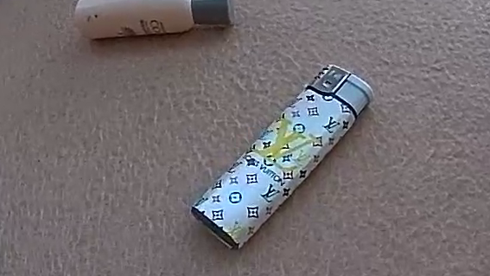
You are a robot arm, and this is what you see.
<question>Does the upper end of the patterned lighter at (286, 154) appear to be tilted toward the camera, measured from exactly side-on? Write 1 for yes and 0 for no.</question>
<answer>0</answer>
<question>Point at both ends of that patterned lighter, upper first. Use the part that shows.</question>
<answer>(357, 73) and (211, 233)</answer>
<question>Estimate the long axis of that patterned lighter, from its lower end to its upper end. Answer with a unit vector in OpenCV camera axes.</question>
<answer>[0.65, -0.67, 0.34]</answer>
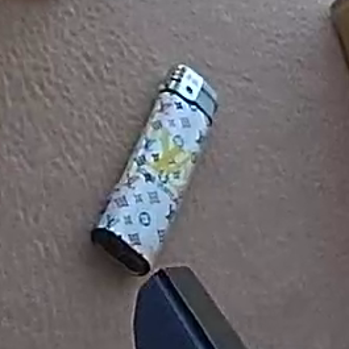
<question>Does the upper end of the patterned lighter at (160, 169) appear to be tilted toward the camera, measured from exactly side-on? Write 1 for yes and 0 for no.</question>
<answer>0</answer>
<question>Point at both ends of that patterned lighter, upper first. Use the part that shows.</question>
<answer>(200, 72) and (116, 265)</answer>
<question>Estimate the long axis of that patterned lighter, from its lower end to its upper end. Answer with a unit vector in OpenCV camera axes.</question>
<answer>[0.28, -0.69, 0.67]</answer>
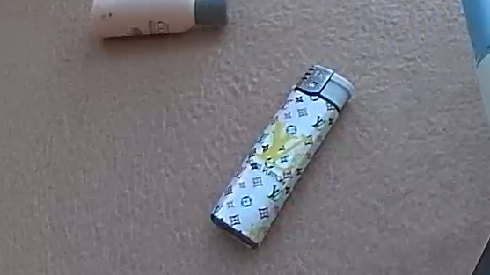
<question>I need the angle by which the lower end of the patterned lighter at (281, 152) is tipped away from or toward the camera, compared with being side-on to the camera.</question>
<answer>toward by 21°</answer>
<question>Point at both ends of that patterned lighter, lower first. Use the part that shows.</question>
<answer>(232, 236) and (336, 71)</answer>
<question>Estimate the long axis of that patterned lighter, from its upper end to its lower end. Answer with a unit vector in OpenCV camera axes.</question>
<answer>[-0.57, 0.76, -0.33]</answer>
